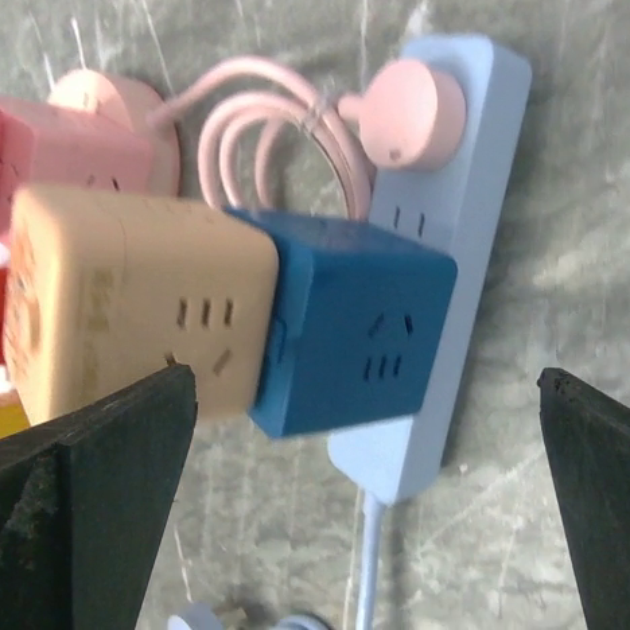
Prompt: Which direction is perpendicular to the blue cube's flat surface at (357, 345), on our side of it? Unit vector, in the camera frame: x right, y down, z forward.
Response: x=0.55, y=0.34, z=-0.77

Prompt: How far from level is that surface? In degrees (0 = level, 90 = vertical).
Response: 75°

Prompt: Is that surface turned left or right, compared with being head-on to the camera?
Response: right

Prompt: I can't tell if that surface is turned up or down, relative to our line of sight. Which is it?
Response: down

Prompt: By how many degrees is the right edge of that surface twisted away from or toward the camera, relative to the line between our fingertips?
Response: away from the camera by 40°

